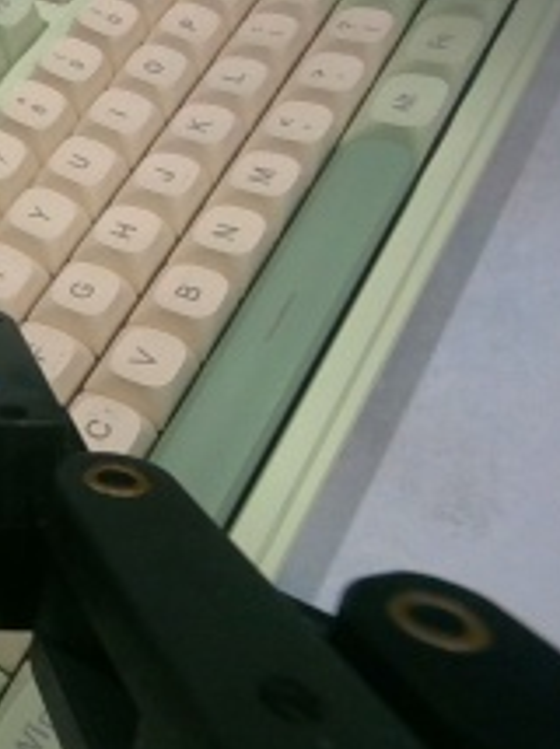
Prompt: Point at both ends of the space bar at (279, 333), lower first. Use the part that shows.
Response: (180, 500) and (394, 139)

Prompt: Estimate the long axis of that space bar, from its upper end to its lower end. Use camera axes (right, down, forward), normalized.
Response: x=-0.37, y=0.72, z=-0.58

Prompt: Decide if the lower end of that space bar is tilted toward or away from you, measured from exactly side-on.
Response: toward

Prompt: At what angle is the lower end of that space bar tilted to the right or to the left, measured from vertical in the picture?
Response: 31 degrees left

